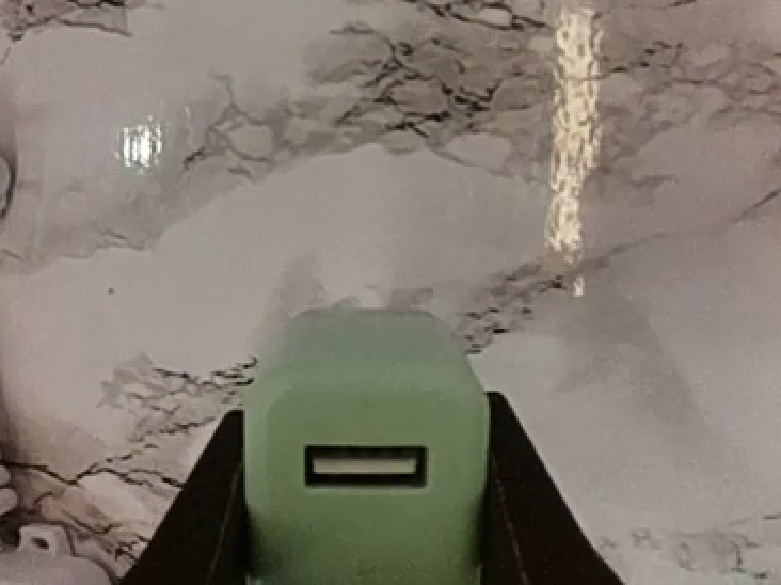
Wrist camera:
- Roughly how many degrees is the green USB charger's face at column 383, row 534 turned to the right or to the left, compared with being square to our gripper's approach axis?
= To the left by 1°
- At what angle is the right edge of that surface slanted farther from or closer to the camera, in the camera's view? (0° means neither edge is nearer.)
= Farther from the camera by 3°
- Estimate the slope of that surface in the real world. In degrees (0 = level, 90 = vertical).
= 21°
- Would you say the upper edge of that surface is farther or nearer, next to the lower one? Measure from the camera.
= Nearer
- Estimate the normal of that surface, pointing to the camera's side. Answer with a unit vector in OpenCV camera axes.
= (0.05, 0.22, -0.97)
